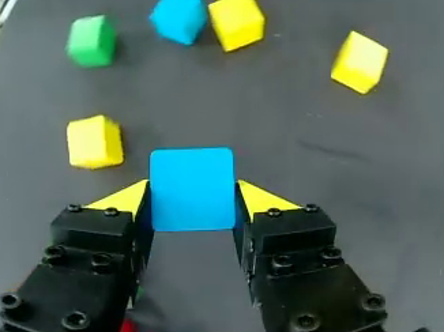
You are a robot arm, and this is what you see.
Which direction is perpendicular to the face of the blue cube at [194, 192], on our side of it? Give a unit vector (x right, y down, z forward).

(0.10, -0.39, -0.92)

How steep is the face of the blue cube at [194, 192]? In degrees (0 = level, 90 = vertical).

21 degrees

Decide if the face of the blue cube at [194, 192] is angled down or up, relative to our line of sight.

up

